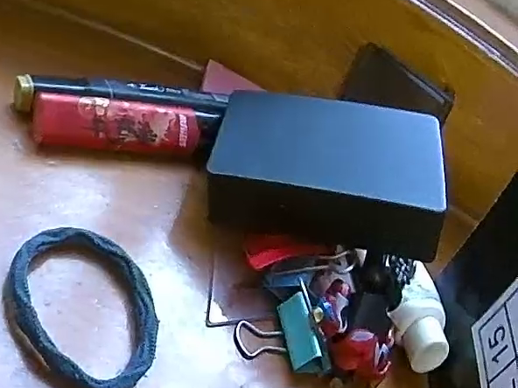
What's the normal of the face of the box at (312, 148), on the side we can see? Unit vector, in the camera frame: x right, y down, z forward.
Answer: x=0.00, y=-0.76, z=-0.65
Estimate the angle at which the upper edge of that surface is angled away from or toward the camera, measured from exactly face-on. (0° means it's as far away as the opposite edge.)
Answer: Away from the camera by 53 deg
